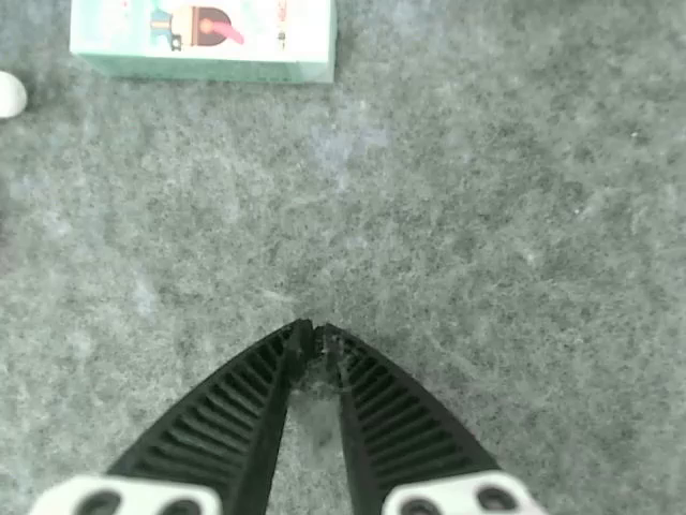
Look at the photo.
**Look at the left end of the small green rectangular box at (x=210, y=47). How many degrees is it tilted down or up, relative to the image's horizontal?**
1° up

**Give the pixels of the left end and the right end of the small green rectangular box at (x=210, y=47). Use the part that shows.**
(x=69, y=45) and (x=336, y=49)

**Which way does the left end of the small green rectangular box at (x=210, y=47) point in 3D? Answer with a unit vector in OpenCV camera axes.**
[-1.00, -0.03, 0.06]

